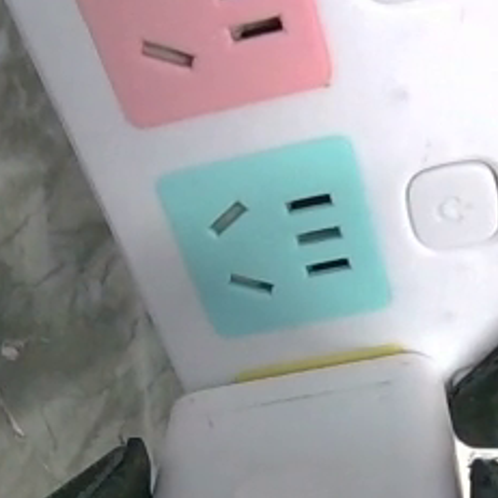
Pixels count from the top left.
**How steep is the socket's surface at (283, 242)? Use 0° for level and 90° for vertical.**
52 degrees

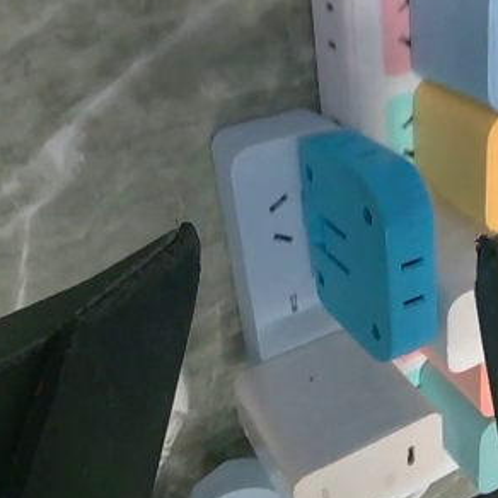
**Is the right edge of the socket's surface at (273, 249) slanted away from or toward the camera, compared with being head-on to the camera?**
away

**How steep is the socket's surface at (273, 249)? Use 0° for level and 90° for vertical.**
4 degrees

